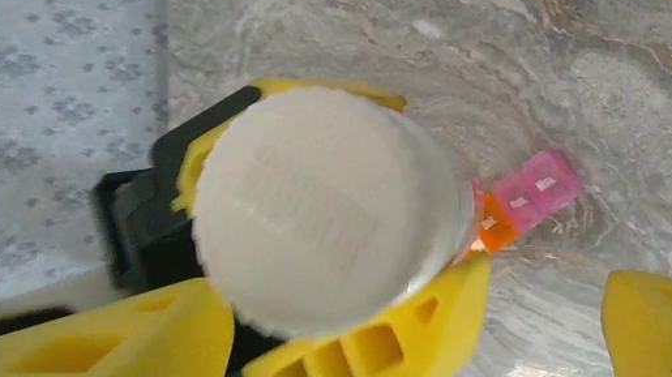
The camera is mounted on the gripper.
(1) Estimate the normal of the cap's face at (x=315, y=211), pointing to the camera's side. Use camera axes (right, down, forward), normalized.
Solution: x=-0.35, y=-0.08, z=-0.93
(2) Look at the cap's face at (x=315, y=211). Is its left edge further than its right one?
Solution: yes
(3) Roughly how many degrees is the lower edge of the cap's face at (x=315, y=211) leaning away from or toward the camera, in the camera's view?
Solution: toward by 3°
